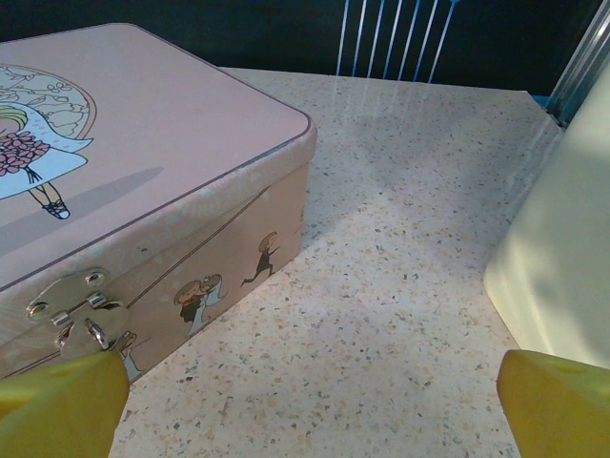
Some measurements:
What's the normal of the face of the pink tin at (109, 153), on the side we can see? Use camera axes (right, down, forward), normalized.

(0.08, -0.70, -0.71)

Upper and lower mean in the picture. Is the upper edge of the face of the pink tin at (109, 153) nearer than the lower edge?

no

